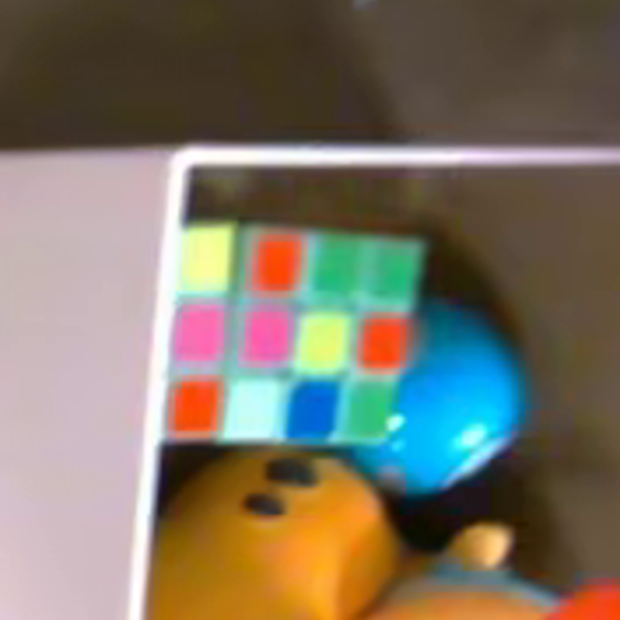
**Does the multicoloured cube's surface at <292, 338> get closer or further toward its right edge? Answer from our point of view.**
further

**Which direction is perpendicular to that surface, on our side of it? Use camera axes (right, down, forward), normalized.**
[0.72, 0.09, -0.68]

